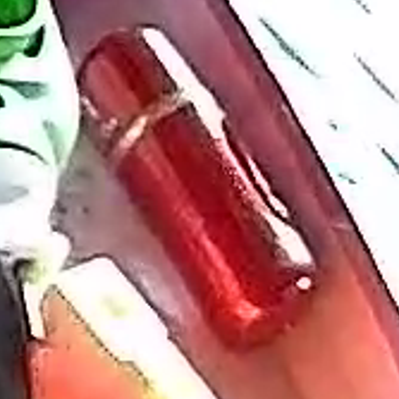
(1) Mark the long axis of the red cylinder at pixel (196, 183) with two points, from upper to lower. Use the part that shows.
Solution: (103, 38) and (282, 331)
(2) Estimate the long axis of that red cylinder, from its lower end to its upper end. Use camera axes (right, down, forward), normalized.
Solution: [-0.54, -0.79, 0.31]
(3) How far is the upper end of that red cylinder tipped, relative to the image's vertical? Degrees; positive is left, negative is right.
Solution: 31
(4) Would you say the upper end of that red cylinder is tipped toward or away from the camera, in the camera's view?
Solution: Away
